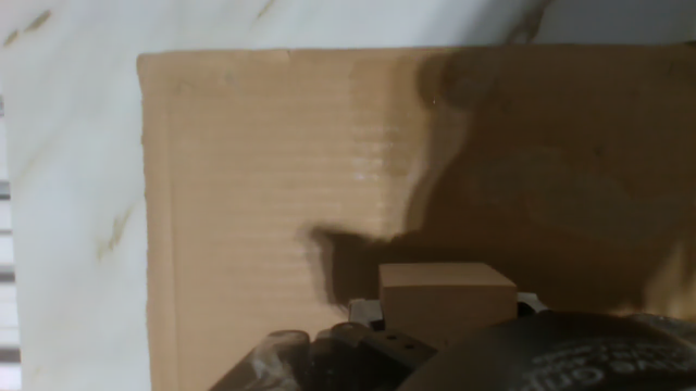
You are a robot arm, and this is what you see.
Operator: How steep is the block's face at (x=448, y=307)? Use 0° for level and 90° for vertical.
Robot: 17 degrees
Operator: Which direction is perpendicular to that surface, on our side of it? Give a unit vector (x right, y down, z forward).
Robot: [-0.10, -0.24, -0.97]
